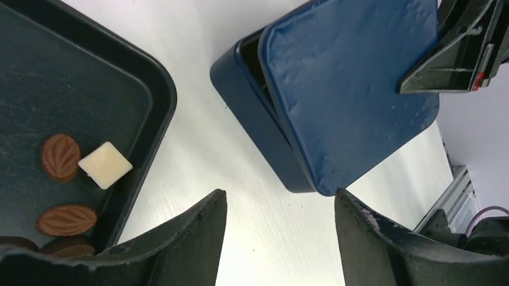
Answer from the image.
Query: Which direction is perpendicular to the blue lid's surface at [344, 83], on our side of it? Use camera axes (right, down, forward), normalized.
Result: x=0.36, y=0.31, z=-0.88
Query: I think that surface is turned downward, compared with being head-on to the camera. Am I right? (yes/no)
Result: Yes
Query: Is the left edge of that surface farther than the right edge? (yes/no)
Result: No
